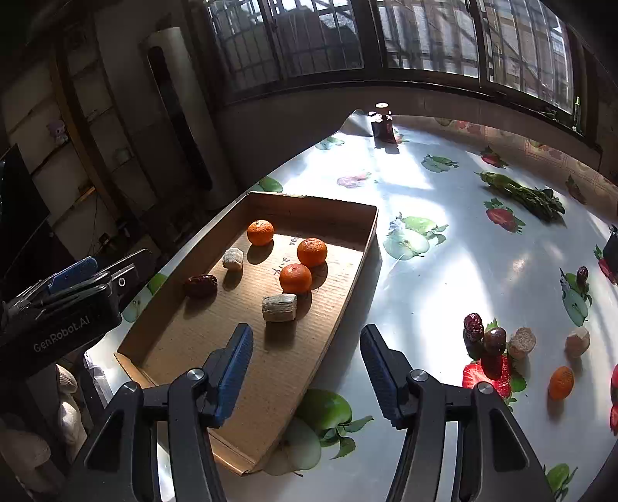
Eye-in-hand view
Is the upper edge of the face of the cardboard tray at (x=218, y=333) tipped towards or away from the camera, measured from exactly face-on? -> Away
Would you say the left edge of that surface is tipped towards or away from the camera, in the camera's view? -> Away
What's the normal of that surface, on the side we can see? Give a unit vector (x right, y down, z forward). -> (-0.17, -0.70, -0.69)
